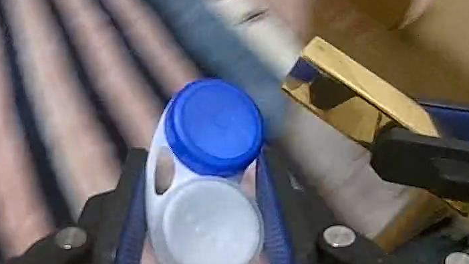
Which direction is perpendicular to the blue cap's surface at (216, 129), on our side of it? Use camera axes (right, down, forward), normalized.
(0.28, -0.44, -0.85)

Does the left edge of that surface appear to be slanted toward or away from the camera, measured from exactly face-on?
toward the camera

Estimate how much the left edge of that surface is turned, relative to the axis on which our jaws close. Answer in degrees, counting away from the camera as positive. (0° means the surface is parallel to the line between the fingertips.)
-12

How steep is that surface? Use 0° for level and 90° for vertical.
17 deg

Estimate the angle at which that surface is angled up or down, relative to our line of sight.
27 deg up

